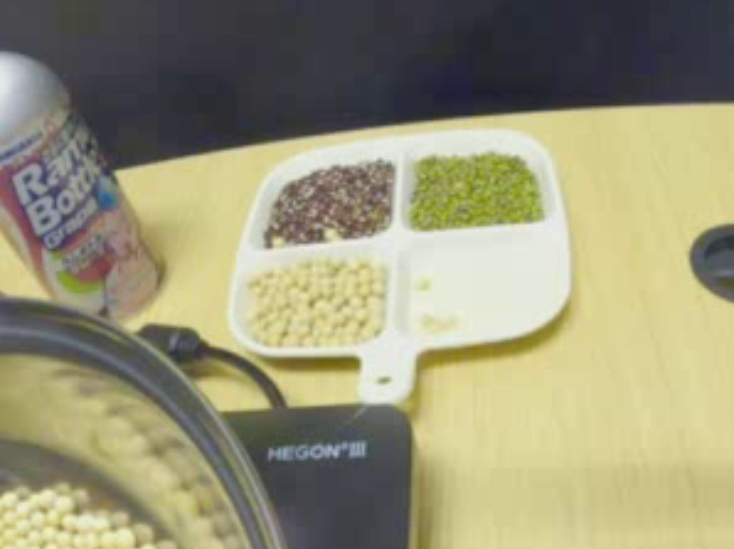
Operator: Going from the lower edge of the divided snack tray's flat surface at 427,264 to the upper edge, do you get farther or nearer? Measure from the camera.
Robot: Farther
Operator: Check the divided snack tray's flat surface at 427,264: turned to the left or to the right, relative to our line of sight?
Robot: To the left
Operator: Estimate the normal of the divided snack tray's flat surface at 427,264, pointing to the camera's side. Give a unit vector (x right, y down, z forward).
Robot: (-0.25, -0.69, -0.68)
